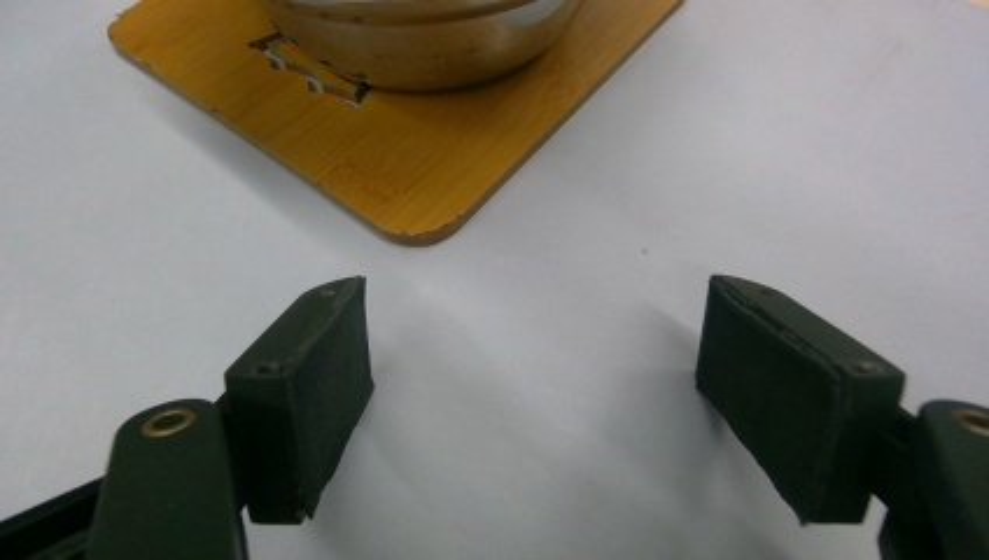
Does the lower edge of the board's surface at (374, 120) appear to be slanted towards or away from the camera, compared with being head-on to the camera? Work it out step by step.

Normal (right, down, forward): (-0.01, -0.49, -0.87)
Result: towards

